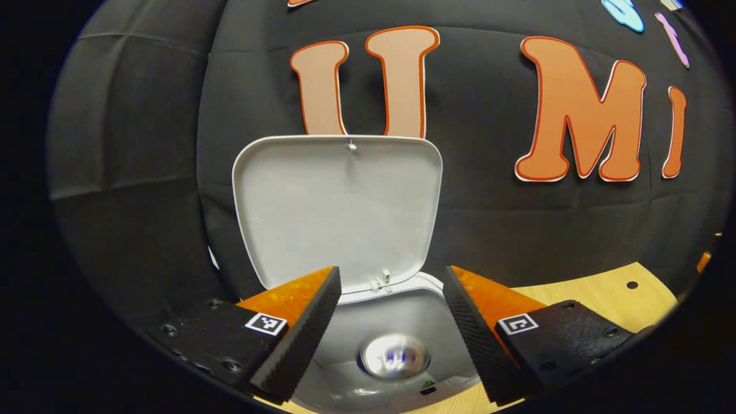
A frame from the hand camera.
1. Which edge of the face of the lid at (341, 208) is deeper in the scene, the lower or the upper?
The lower edge.
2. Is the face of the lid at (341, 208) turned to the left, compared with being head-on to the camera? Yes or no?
No.
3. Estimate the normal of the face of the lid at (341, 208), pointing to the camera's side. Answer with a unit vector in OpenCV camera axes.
(0.39, 0.41, -0.82)
